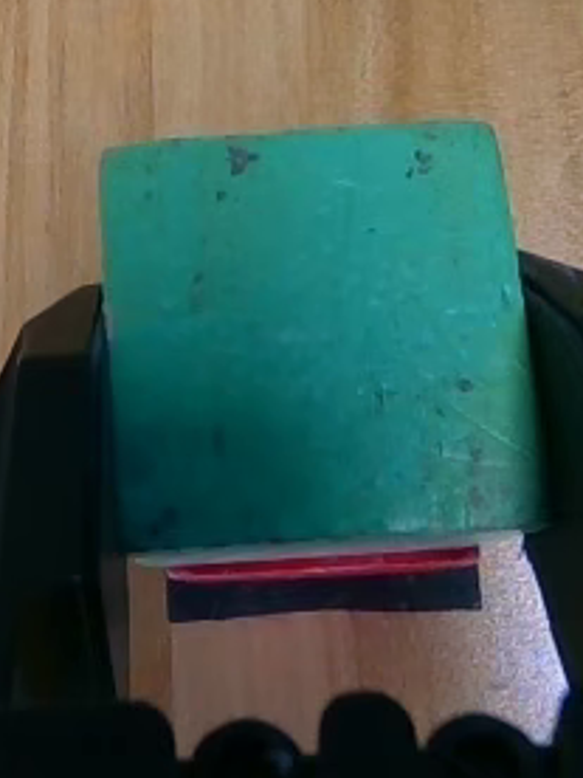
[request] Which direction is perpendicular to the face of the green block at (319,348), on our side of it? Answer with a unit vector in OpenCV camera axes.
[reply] (0.03, -0.16, -0.99)
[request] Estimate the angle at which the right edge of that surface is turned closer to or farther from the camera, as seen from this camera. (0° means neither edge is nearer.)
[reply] Farther from the camera by 3°.
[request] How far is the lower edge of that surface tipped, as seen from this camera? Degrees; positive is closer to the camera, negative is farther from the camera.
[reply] 11
